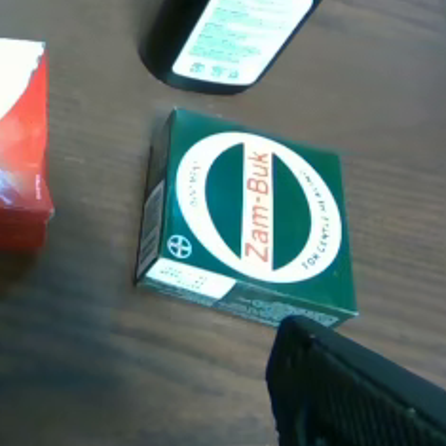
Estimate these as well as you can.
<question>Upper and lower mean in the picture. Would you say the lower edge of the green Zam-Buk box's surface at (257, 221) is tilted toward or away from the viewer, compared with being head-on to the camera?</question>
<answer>Toward</answer>
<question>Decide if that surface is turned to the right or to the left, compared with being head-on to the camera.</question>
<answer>Right</answer>
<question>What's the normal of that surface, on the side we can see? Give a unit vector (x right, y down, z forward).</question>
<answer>(0.41, -0.42, -0.81)</answer>
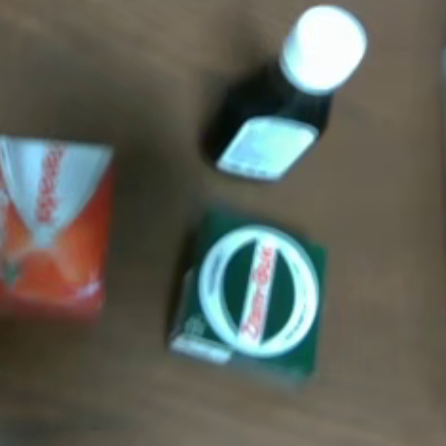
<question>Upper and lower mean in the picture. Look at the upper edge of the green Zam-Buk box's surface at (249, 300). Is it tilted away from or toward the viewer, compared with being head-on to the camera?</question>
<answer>Away</answer>
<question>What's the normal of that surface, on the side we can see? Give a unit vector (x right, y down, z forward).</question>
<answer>(0.29, -0.31, -0.91)</answer>
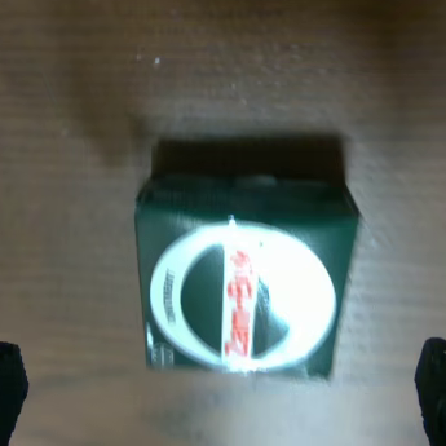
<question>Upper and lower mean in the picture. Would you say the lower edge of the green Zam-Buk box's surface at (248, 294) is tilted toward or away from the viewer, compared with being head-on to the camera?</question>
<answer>Away</answer>
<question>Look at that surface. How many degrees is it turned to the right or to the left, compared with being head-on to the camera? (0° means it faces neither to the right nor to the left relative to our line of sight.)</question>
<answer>Left by 2°</answer>
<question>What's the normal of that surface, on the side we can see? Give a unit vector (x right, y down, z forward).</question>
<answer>(-0.08, 0.49, -0.87)</answer>
